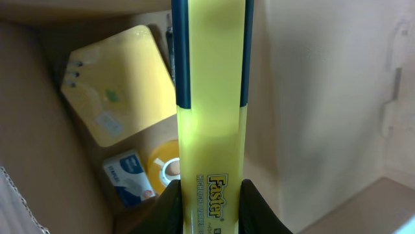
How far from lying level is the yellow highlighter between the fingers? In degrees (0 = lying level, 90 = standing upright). 4°
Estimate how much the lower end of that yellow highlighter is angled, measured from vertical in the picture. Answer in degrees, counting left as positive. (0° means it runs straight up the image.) -1
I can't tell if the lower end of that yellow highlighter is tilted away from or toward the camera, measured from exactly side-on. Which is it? away
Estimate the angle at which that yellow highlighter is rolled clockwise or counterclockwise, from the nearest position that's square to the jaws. counterclockwise by 2°
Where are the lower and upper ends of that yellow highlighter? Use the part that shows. (212, 233) and (209, 0)
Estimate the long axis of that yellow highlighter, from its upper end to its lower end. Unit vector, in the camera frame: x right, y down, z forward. [0.02, 0.93, 0.36]
